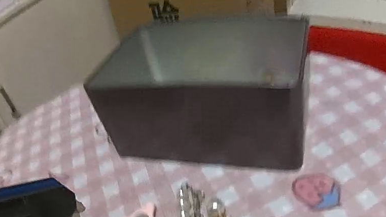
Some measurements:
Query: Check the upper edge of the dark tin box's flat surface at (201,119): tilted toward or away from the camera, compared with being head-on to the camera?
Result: toward
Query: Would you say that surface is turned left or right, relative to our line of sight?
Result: left
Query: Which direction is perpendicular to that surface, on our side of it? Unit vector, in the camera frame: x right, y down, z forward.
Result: x=-0.31, y=0.63, z=-0.71
